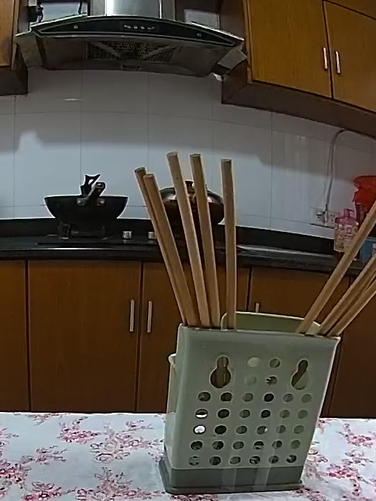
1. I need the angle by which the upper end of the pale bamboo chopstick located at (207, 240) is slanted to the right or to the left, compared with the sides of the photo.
left by 7 degrees
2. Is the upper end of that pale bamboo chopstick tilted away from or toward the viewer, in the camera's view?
toward
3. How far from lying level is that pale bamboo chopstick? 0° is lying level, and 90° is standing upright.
64 degrees
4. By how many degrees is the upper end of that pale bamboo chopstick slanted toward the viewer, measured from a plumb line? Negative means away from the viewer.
24
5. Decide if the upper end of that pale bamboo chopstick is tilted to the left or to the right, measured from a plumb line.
left
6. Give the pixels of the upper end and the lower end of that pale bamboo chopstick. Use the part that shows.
(194, 154) and (216, 327)
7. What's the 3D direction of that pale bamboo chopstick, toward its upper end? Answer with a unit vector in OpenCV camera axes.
[-0.11, -0.89, -0.44]
